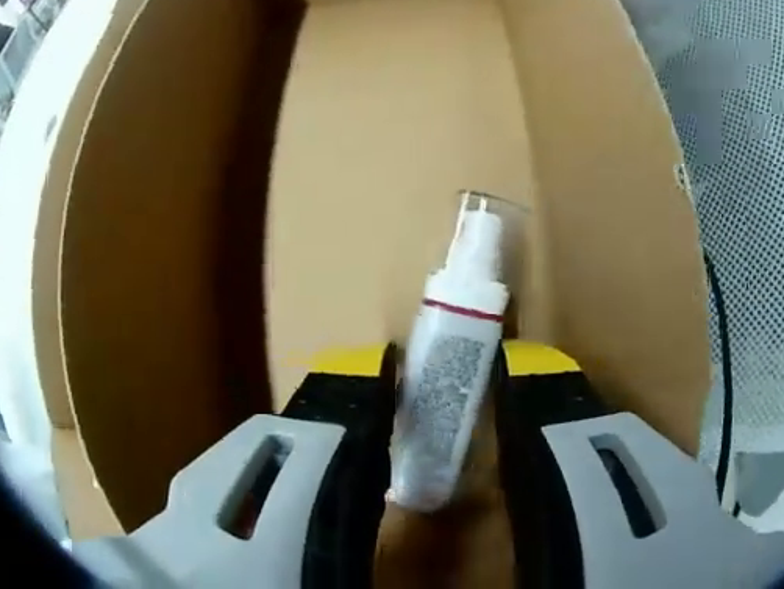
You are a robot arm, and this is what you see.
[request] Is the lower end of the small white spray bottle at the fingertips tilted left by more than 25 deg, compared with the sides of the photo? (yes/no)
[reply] No.
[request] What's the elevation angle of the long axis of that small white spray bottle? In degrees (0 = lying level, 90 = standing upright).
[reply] 8 deg.
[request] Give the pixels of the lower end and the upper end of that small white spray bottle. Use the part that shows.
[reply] x=412, y=511 and x=485, y=197
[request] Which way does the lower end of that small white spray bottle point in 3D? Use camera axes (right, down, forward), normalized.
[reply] [-0.26, 0.96, -0.11]
